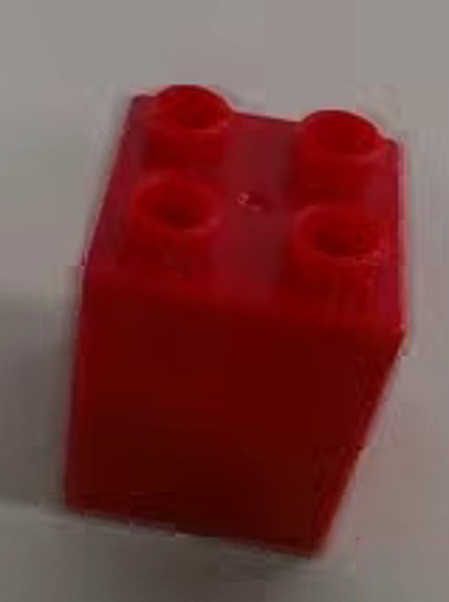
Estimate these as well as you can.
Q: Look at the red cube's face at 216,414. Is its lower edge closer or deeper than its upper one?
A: deeper
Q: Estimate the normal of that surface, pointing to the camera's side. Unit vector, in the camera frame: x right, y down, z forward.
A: (-0.10, 0.67, -0.74)
